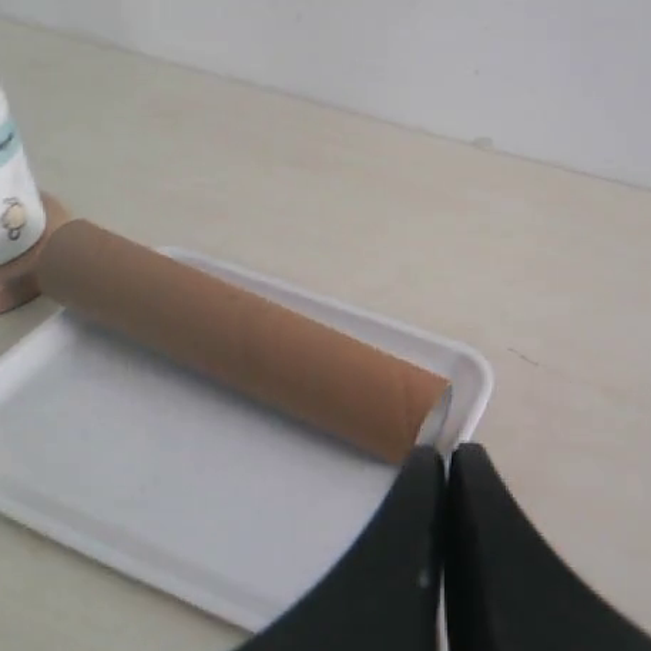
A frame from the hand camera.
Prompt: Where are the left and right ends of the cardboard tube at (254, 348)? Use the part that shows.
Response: (42, 248) and (437, 435)

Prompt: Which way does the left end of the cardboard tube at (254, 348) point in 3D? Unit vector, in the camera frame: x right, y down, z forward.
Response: x=-0.83, y=-0.39, z=0.39

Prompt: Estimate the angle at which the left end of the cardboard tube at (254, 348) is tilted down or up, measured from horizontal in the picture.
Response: 25° up

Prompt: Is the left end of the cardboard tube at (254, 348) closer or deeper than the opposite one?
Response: deeper

